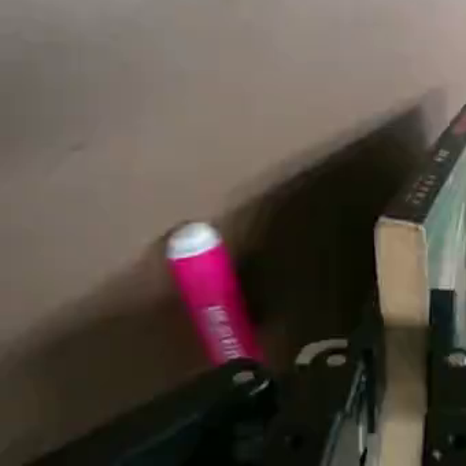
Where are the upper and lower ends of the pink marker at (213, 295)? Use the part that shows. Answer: (188, 223) and (238, 369)
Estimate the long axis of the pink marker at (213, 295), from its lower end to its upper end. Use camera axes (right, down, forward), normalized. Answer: x=-0.28, y=-0.88, z=-0.38
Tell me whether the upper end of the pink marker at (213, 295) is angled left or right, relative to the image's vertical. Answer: Left.
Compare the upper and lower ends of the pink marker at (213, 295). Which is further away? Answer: Lower.
